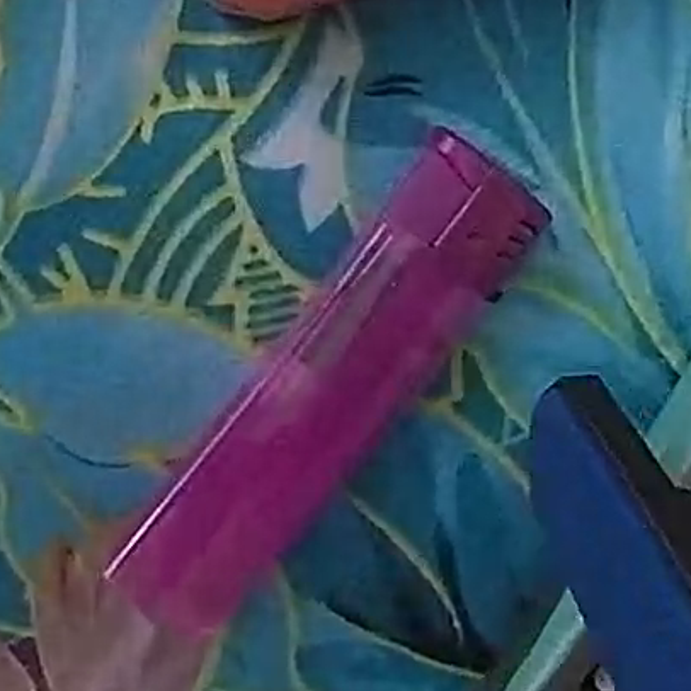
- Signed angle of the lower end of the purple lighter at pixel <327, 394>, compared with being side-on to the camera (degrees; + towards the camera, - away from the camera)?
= -15
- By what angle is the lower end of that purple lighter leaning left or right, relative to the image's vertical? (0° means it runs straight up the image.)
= Left by 38 degrees.
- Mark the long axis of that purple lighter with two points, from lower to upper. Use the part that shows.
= <144, 613> and <499, 166>
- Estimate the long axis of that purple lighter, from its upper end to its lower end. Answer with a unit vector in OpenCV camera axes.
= x=-0.60, y=0.78, z=0.19
